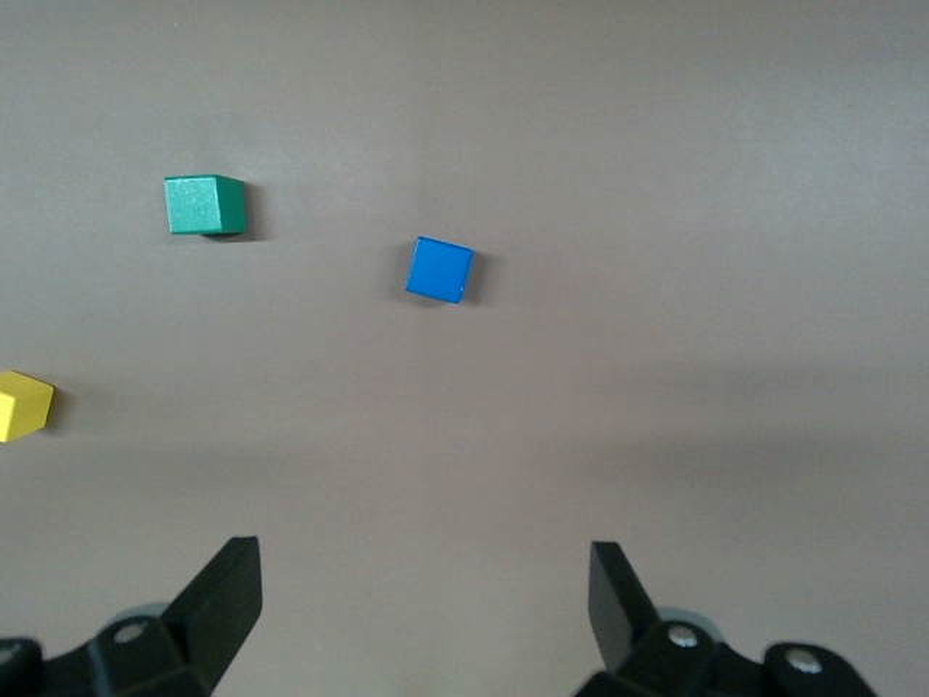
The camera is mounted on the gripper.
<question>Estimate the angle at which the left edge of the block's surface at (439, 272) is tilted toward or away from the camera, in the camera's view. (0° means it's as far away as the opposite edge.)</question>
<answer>away by 18 degrees</answer>
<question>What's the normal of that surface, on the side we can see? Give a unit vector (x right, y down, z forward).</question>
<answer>x=-0.26, y=0.12, z=-0.96</answer>
